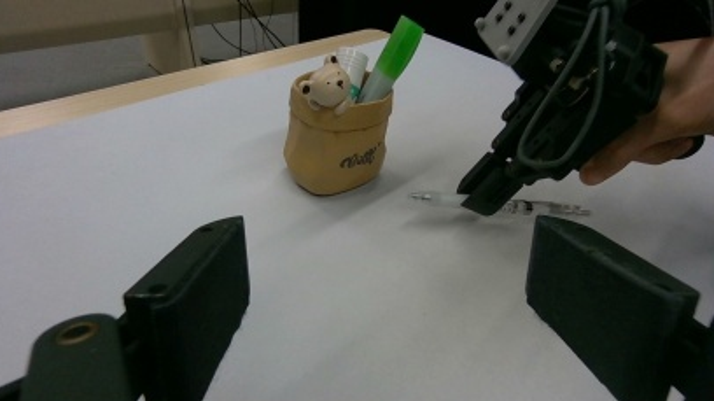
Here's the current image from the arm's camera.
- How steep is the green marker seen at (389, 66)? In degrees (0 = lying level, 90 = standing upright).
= 64°
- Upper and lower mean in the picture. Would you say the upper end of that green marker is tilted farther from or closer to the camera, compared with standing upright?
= farther from the camera
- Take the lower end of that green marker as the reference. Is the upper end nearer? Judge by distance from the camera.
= yes
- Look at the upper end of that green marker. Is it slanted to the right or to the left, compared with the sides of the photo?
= to the right
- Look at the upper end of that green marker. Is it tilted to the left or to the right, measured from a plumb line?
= to the right
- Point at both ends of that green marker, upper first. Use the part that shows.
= (416, 23) and (364, 106)
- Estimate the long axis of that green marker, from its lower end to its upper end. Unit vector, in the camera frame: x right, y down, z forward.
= [0.51, -0.72, -0.47]
